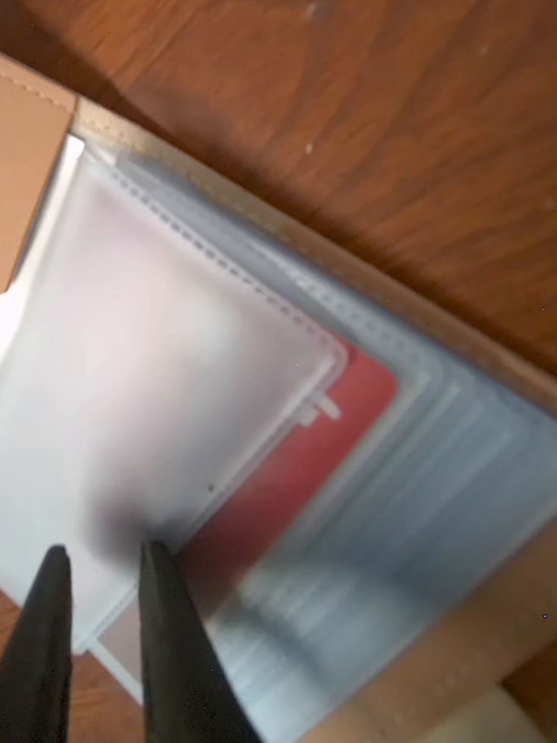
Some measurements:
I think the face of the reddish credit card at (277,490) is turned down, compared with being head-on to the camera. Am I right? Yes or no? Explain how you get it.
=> Normal (right, down, forward): x=-0.19, y=0.34, z=-0.92
Result: yes
